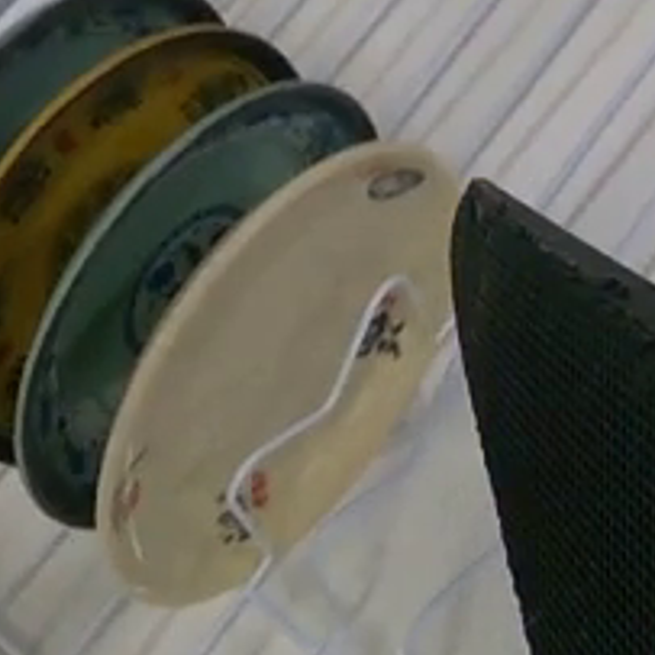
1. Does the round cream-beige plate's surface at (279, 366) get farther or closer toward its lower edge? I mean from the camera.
farther
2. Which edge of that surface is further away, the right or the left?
the right edge
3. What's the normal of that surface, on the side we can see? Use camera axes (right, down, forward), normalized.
(0.74, 0.50, -0.45)
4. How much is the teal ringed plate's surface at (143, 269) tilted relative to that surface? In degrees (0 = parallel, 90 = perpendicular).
3 degrees
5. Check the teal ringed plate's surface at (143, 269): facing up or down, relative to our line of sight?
down
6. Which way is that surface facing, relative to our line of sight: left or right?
right
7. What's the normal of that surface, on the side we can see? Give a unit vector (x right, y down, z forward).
(0.73, 0.47, -0.50)
